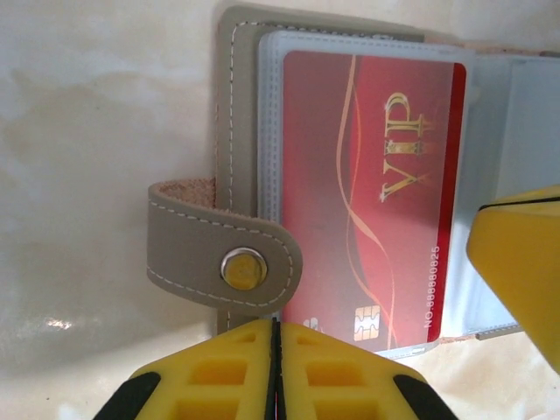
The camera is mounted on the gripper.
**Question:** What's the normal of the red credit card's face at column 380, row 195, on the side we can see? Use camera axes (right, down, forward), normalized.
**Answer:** (0.29, 0.16, -0.94)

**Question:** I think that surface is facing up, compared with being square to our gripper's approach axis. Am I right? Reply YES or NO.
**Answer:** YES

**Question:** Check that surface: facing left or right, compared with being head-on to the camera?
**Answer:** Right

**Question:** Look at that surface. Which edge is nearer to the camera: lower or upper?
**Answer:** Upper

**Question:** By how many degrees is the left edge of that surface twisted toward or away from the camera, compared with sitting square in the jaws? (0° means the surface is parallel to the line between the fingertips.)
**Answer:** 16 degrees toward

